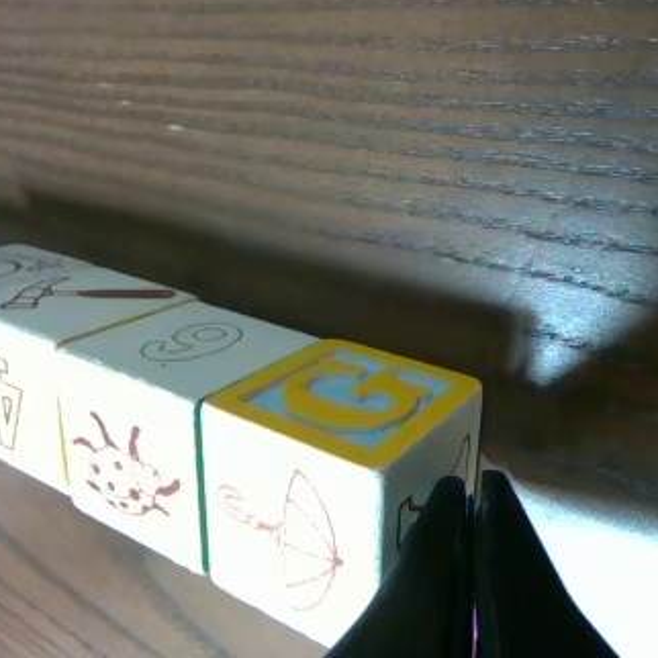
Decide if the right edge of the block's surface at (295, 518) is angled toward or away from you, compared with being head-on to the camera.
toward me
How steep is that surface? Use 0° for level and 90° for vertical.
2°
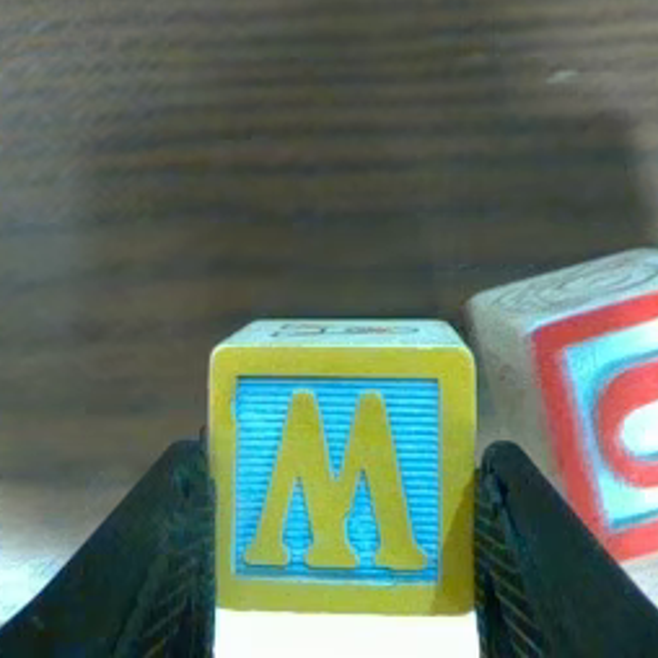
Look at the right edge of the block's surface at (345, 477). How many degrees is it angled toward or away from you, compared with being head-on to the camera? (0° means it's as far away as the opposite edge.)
toward me by 2°
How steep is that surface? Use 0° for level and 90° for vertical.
9°
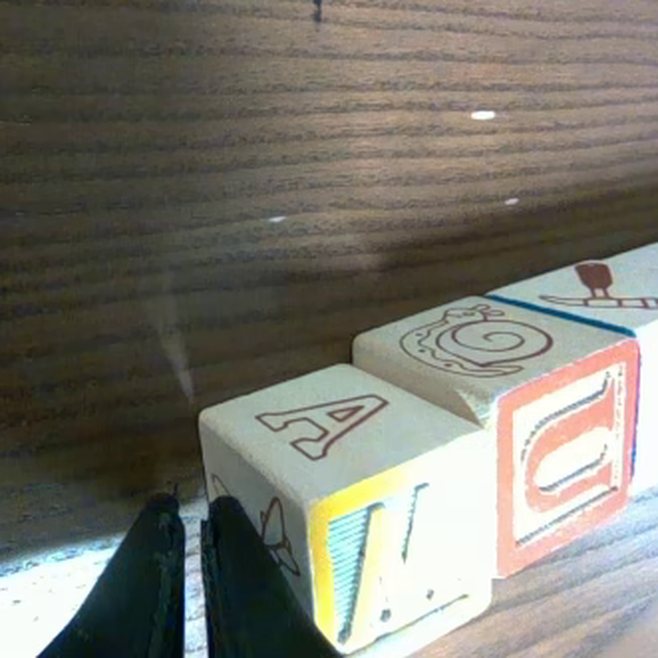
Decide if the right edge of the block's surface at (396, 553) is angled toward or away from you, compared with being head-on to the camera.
away from me
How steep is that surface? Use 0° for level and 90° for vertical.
2°
